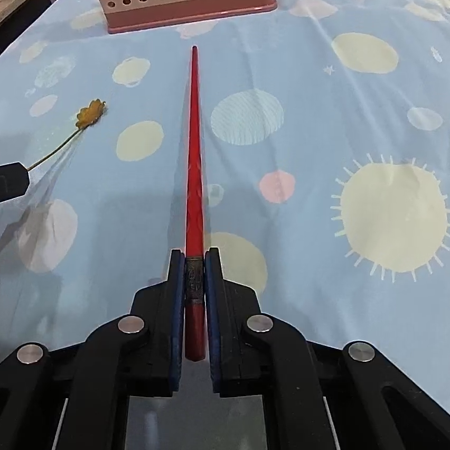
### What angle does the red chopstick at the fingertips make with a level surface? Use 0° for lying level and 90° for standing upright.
9 degrees

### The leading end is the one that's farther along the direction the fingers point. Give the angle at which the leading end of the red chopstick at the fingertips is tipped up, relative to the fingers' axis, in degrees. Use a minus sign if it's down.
29

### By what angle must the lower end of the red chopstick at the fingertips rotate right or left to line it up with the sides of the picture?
0 degrees

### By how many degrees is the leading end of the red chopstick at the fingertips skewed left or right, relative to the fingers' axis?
left by 1 degree

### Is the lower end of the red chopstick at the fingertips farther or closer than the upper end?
closer

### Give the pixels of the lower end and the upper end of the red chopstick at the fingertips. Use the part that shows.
(196,361) and (194,46)

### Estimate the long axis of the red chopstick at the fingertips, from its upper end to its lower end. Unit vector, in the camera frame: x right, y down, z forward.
x=0.07, y=0.78, z=-0.62

